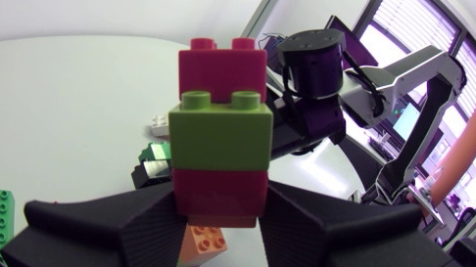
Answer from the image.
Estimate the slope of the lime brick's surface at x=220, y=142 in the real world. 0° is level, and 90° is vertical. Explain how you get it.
Normal (right, down, forward): [0.02, 0.30, -0.95]
Up: [0.50, -0.74, -0.46]
Result: 77 degrees

